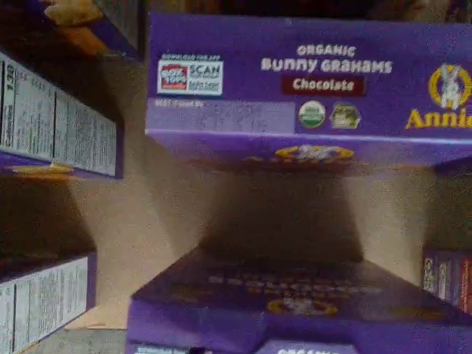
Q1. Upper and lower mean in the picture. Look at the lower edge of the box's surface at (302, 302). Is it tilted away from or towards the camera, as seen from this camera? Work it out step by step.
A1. Normal (right, down, forward): x=0.07, y=-1.00, z=0.05
Result: Towards.

